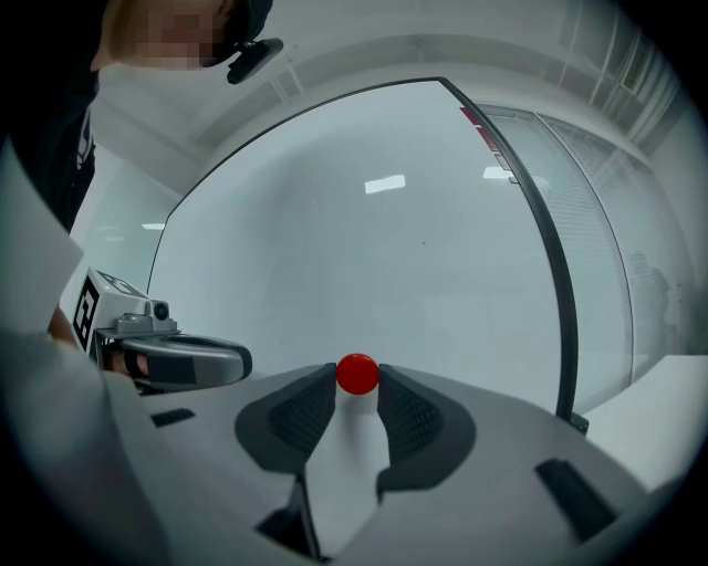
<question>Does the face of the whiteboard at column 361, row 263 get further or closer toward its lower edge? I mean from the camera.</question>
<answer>closer</answer>
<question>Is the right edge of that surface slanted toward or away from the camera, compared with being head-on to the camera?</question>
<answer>toward the camera</answer>
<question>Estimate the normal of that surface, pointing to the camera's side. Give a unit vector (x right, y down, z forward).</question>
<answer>(-0.33, -0.20, -0.92)</answer>
